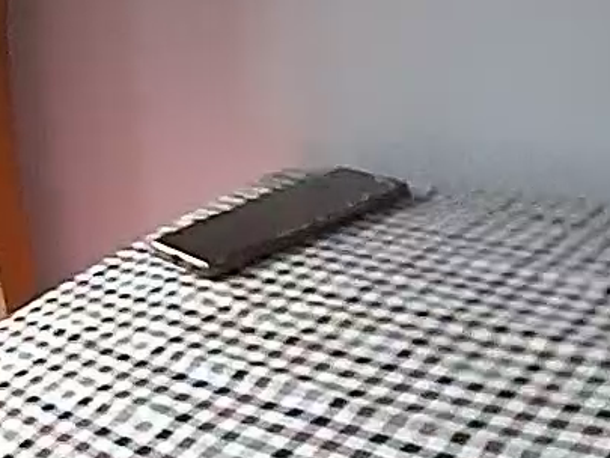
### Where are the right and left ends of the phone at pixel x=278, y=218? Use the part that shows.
x=404, y=173 and x=155, y=266

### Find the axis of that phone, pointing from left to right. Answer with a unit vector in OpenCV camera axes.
(0.81, -0.28, 0.51)

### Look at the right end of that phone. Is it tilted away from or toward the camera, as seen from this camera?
away from the camera

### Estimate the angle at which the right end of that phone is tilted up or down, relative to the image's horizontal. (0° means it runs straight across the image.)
20° up

